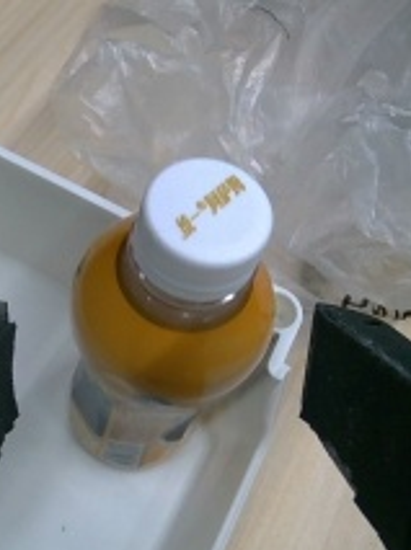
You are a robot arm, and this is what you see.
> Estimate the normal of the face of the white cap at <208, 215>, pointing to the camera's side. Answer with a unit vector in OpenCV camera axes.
x=0.24, y=-0.46, z=-0.85
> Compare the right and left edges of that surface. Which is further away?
the right edge
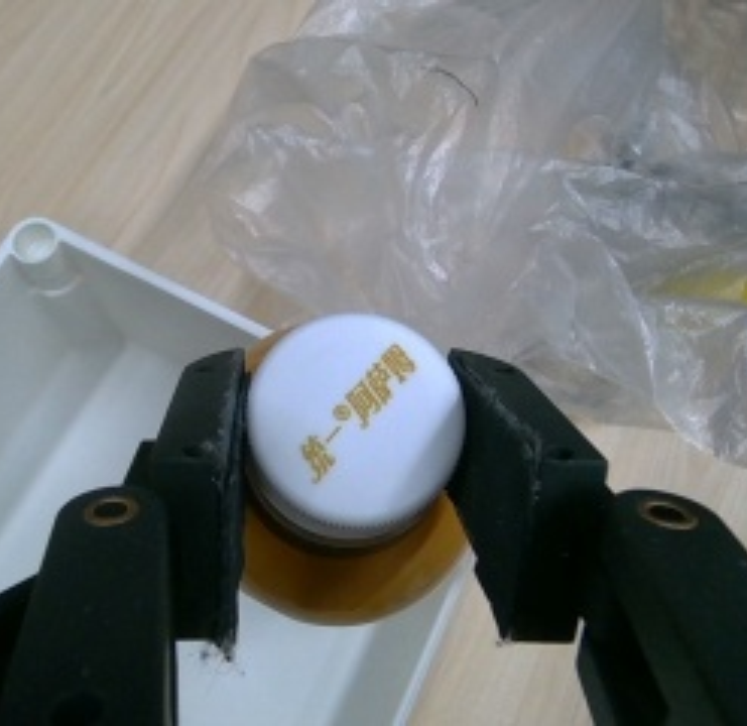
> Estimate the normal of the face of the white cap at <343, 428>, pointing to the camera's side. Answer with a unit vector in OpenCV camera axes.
x=0.14, y=-0.33, z=-0.93
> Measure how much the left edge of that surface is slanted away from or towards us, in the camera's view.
6 degrees towards us
